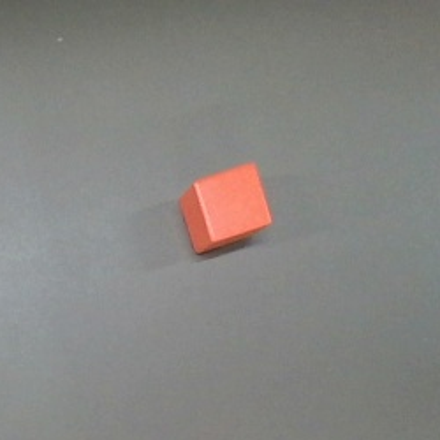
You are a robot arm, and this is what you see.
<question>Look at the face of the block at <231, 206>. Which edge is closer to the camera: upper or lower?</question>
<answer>lower</answer>
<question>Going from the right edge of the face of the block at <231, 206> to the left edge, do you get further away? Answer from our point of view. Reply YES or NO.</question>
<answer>NO</answer>
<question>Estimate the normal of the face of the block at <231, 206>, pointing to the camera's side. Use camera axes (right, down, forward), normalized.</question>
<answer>[0.33, -0.20, -0.92]</answer>
